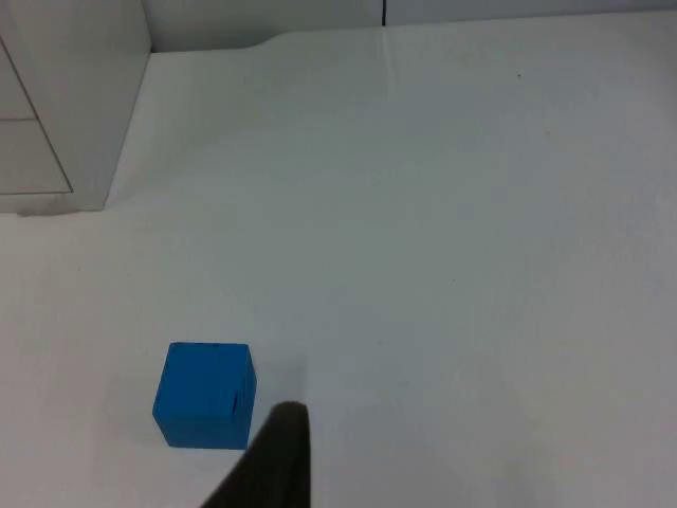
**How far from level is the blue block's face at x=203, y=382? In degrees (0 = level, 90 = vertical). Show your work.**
Normal (right, down, forward): x=-0.01, y=-0.68, z=-0.73
Up: x=-0.03, y=-0.68, z=-0.73
Result: 1 degree

